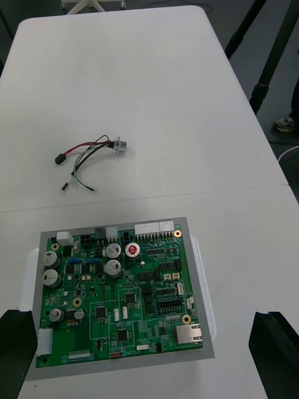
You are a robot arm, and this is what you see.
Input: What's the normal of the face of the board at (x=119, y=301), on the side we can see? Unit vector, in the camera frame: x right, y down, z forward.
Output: [-0.03, -0.48, -0.87]
